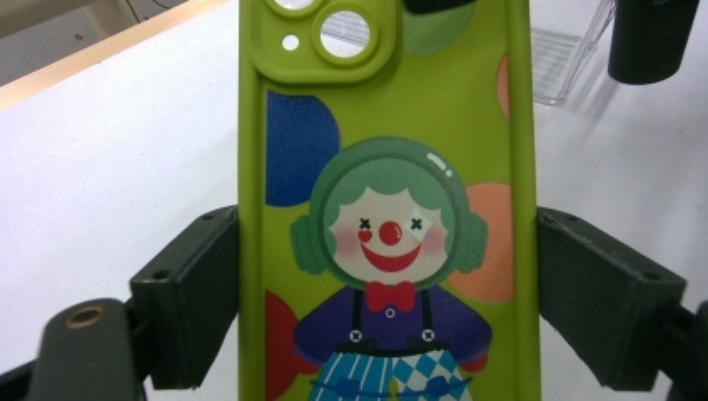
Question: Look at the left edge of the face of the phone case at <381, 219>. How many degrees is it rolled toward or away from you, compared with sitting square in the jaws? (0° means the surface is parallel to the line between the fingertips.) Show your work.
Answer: Normal (right, down, forward): (0.00, -0.04, -1.00)
Line between the fingertips: (1.00, 0.00, 0.00)
Result: 0°

